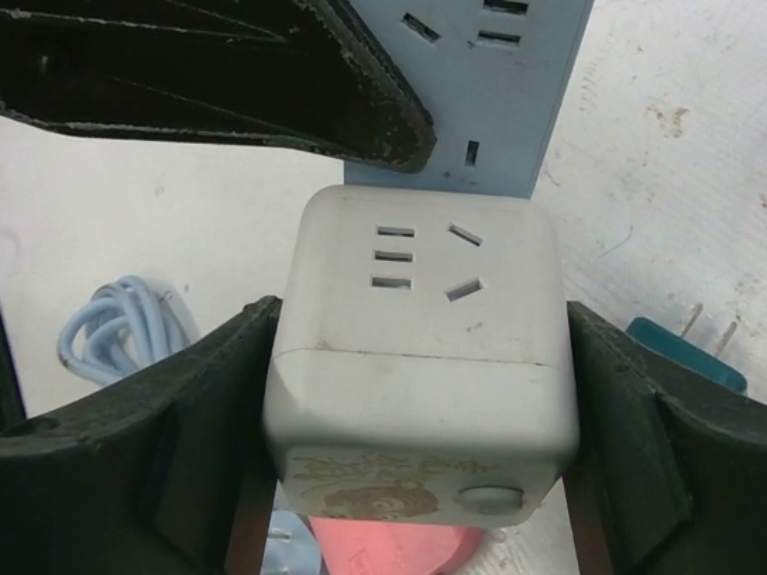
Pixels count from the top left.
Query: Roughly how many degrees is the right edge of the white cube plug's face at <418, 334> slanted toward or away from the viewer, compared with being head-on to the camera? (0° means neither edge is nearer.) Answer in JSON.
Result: {"direction": "away", "degrees": 4}
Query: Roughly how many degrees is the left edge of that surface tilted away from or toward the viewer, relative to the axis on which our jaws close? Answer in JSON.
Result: {"direction": "toward", "degrees": 4}
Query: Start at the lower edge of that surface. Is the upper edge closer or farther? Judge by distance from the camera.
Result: Farther
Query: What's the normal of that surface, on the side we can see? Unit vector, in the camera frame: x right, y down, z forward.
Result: (0.01, -0.56, -0.83)
